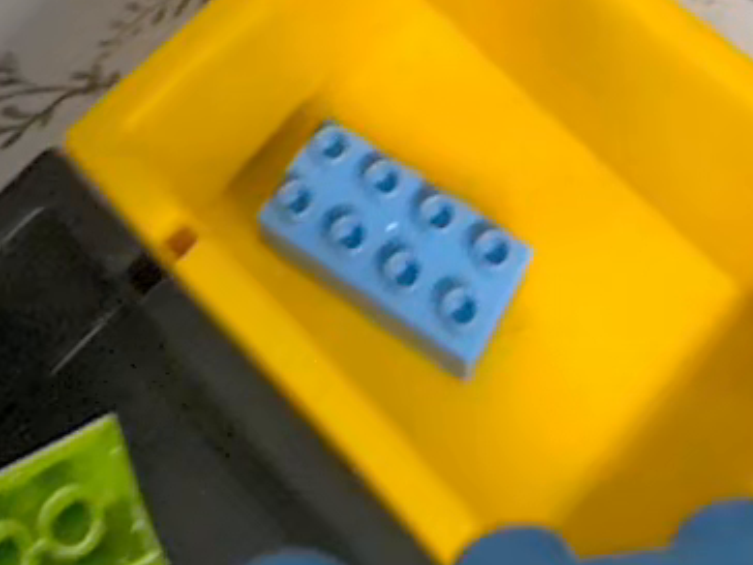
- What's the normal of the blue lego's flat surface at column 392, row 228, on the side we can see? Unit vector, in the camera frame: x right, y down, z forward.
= x=0.02, y=-0.27, z=-0.96
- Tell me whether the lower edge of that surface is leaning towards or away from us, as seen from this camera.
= towards
